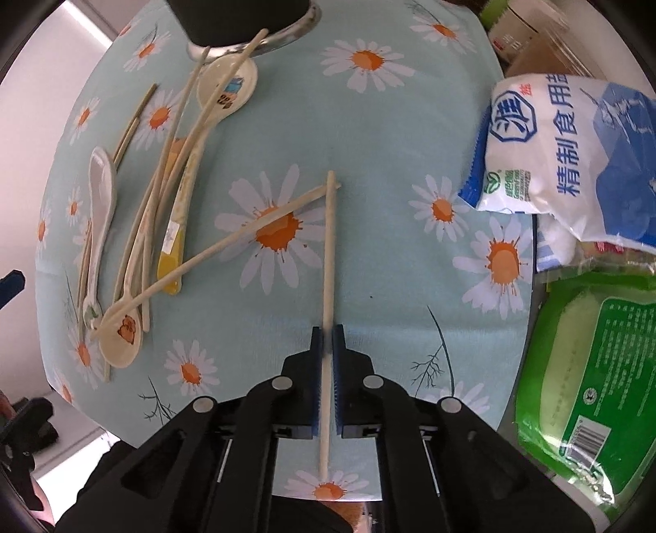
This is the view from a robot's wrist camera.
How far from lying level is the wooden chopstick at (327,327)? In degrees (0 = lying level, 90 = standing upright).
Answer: 2°
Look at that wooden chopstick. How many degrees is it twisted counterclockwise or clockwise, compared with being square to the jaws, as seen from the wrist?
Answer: clockwise by 1°
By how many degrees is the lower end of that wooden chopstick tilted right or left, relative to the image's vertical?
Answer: left by 2°
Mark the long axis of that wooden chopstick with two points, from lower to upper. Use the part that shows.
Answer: (323,481) and (331,170)
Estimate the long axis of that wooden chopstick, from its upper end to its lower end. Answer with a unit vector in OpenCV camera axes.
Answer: x=-0.02, y=1.00, z=0.03
